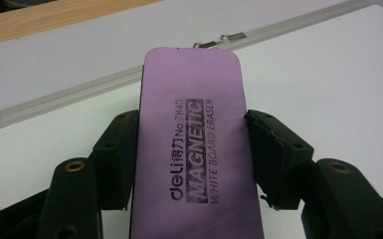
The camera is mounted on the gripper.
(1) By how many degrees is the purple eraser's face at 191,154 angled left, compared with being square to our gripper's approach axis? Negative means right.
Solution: -3
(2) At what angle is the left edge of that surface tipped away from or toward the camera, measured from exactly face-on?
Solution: toward the camera by 7 degrees
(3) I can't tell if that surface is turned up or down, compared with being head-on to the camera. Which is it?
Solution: up
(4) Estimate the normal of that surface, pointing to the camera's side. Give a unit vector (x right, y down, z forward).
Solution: [0.12, -0.41, -0.90]
